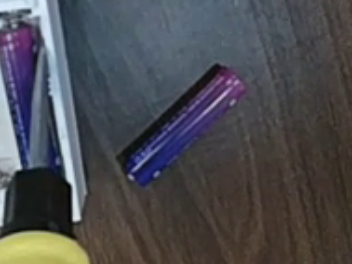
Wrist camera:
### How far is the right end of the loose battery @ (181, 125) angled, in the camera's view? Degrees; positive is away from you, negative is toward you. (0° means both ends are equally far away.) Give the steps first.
Ends: right (235, 72); left (126, 176)
Axis, left to right (right, down, forward): [0.73, -0.69, 0.01]
Result: 1

